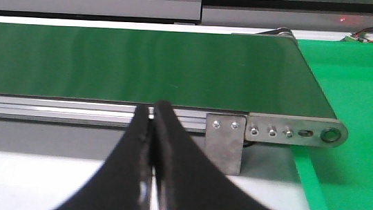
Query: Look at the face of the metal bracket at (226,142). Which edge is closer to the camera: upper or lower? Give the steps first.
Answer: Normal (right, down, forward): [-0.04, 0.60, -0.80]
Result: Upper
